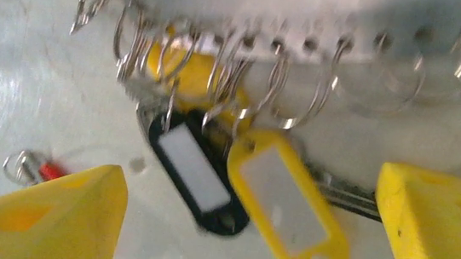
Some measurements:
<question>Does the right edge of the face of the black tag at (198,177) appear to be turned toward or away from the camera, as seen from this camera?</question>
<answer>toward</answer>
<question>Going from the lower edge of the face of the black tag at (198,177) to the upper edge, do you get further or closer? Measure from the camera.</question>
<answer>closer</answer>
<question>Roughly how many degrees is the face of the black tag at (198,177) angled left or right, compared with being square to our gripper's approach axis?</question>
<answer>left by 19°</answer>
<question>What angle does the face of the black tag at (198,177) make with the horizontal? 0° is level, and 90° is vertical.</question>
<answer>6°</answer>
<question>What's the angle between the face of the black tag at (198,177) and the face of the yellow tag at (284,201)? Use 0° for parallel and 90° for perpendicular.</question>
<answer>1°</answer>
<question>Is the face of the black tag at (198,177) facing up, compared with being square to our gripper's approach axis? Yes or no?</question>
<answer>yes</answer>
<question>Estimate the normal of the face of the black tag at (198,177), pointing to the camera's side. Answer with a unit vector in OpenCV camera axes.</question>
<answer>(-0.36, 0.29, -0.89)</answer>
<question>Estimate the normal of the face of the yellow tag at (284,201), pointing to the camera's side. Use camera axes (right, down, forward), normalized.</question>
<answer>(-0.34, 0.28, -0.90)</answer>
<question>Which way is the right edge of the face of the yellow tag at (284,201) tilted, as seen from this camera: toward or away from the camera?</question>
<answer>toward</answer>
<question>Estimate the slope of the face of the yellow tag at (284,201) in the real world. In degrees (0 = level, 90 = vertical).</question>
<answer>7°</answer>
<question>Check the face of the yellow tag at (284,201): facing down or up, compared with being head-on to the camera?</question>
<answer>down</answer>
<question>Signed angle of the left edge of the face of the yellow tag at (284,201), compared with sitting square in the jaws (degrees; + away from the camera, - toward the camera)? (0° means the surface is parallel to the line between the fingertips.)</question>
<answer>17</answer>
